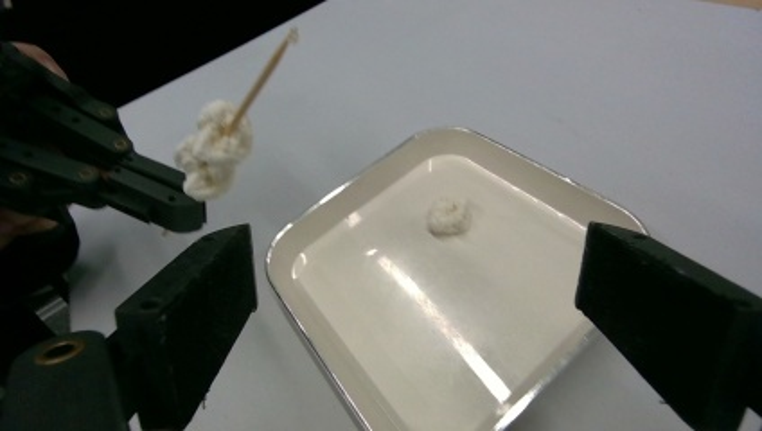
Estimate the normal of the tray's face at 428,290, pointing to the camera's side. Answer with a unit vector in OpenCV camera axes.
(-0.25, -0.64, -0.73)
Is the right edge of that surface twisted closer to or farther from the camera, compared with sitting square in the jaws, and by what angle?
closer by 15 degrees
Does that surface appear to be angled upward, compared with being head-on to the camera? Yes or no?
yes
